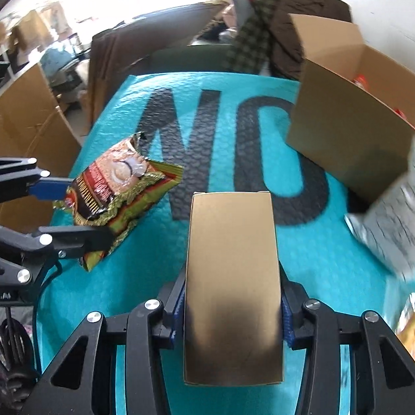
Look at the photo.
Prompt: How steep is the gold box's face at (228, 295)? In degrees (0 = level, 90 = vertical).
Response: 3 degrees

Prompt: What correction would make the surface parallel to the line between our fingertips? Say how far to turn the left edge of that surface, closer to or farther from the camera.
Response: turn it 1 degree closer to the camera

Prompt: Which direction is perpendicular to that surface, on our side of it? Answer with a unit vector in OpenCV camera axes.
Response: x=-0.13, y=-0.50, z=-0.86

